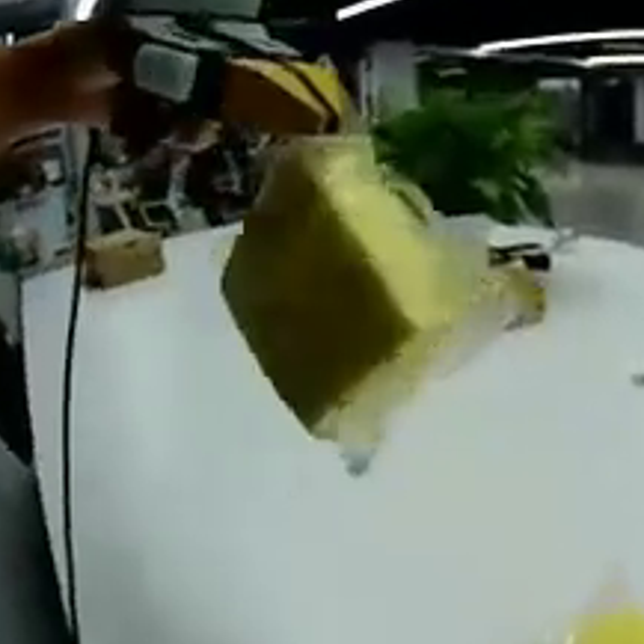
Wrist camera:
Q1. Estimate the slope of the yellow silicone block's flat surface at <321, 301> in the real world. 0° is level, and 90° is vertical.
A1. 73 degrees.

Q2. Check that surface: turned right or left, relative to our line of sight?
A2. Left.

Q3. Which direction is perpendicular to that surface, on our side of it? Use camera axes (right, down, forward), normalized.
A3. (-0.67, 0.02, -0.74)

